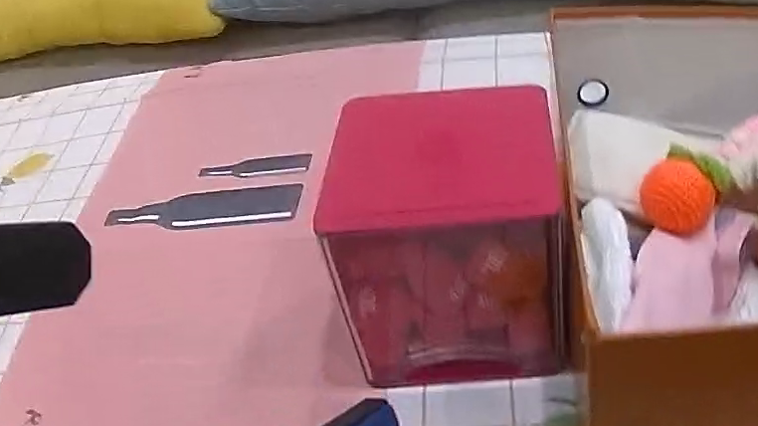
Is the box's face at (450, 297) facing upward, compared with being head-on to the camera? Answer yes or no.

no

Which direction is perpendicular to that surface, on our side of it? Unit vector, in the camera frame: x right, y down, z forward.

[-0.10, 0.60, -0.79]

